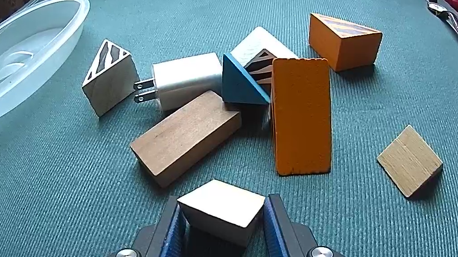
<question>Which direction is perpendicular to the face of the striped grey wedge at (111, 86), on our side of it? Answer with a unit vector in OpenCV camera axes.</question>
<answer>(0.74, 0.47, -0.48)</answer>
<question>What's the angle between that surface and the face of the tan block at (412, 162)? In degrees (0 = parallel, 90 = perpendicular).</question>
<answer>74°</answer>
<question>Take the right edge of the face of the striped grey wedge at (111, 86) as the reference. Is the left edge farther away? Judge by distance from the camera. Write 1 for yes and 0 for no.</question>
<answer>0</answer>
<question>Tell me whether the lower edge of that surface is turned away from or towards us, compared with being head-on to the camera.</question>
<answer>Away</answer>
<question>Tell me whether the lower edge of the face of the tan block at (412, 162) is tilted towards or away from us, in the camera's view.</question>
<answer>Towards</answer>
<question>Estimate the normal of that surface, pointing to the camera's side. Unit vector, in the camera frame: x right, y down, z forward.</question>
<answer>(-0.67, -0.25, -0.70)</answer>
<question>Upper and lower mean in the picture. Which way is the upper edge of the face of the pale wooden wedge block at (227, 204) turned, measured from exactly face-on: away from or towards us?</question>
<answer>Away</answer>
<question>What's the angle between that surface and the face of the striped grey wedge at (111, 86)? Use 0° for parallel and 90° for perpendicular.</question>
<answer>77°</answer>
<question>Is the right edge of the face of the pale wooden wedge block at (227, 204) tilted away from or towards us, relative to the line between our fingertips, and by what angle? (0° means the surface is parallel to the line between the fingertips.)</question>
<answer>Away by 5°</answer>
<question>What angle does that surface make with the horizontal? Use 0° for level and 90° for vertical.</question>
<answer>32°</answer>
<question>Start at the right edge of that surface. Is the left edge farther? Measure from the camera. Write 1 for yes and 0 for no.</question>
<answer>0</answer>
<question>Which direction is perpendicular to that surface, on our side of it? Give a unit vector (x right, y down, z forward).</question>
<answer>(0.09, -0.94, -0.32)</answer>
